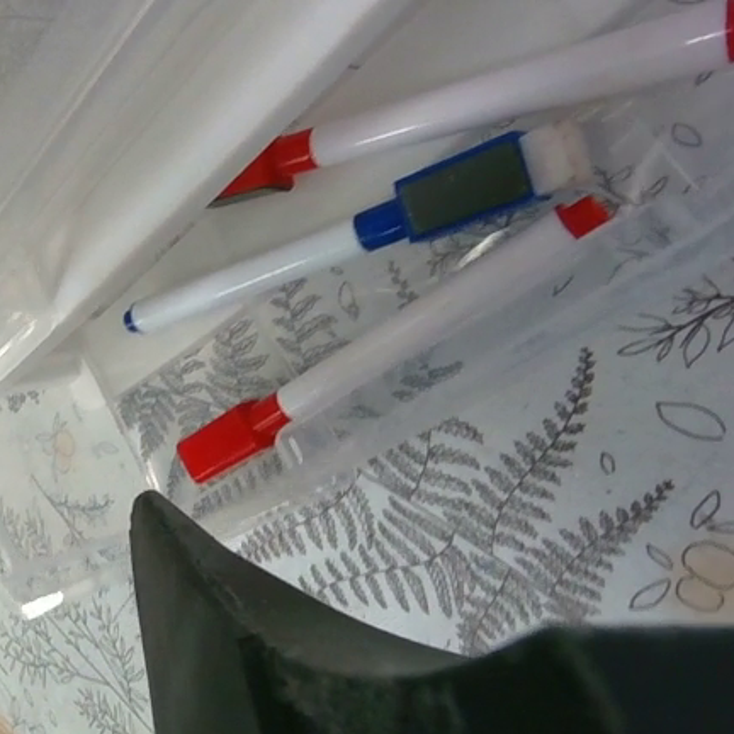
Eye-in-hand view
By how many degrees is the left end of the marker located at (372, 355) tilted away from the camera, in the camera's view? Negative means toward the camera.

5

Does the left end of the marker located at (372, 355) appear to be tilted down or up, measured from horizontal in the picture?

down

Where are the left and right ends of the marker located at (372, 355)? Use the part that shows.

(185, 468) and (607, 213)

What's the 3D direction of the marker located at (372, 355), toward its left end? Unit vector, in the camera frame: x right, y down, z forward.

(-0.84, 0.54, 0.09)

